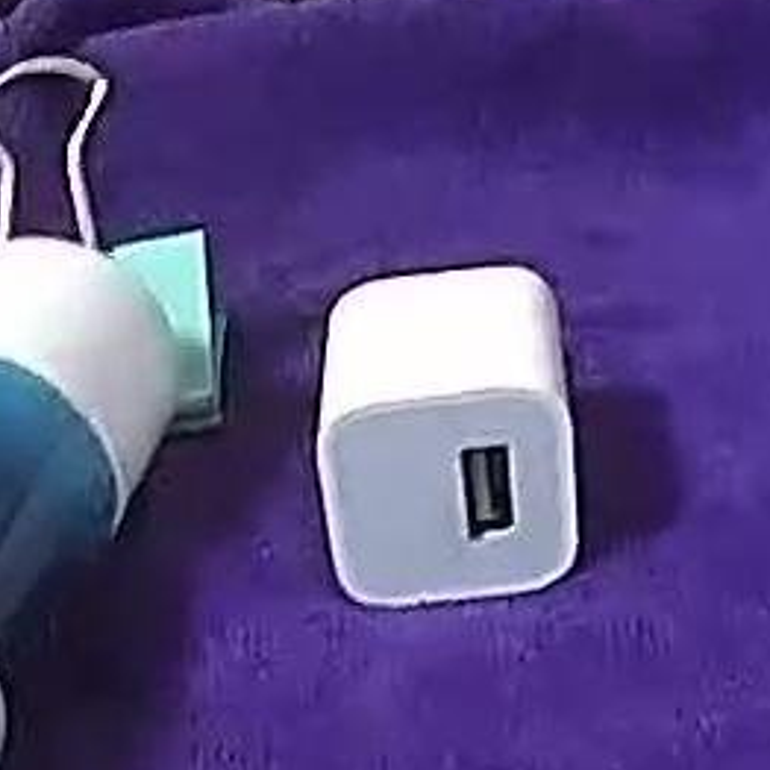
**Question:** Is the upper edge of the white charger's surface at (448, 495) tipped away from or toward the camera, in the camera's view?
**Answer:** toward the camera

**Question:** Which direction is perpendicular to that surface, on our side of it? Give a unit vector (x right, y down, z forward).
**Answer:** x=0.00, y=0.42, z=-0.91

